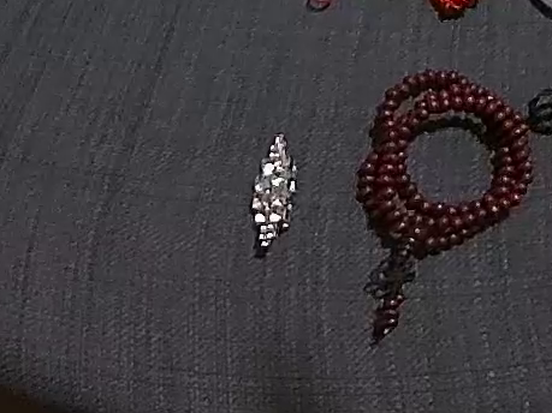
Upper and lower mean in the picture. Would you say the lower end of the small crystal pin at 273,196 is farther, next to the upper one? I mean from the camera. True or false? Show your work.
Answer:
Ends: lower 264,256; upper 282,134
Axis, upper to lower (right, down, forward): [-0.12, 0.95, -0.28]
Result: false
